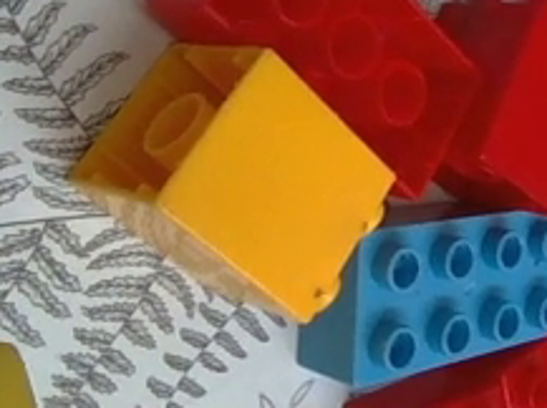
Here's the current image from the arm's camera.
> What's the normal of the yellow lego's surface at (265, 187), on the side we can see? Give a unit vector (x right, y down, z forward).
x=0.57, y=0.14, z=-0.81
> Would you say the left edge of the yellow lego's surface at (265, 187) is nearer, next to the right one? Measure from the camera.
yes
